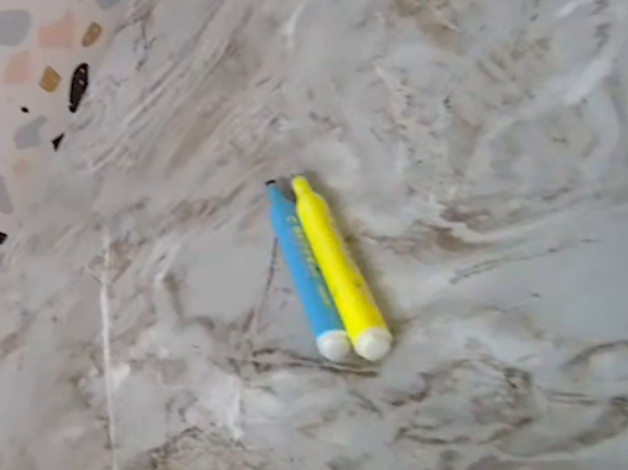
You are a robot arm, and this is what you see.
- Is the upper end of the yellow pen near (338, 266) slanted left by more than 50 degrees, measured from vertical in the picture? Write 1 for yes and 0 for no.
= 0
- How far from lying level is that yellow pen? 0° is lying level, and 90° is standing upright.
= 0 degrees.
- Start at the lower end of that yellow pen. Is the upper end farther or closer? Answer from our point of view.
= Farther.
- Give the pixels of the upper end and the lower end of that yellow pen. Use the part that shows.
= (296, 176) and (381, 359)
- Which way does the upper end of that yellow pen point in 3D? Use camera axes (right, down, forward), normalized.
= [-0.28, -0.60, 0.75]
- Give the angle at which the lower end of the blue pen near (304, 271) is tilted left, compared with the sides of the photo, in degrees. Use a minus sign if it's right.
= -21
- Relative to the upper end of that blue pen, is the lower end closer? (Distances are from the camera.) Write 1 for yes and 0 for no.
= 1
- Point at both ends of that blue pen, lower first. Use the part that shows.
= (341, 363) and (269, 181)
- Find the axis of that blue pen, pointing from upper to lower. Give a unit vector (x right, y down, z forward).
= [0.27, 0.62, -0.74]
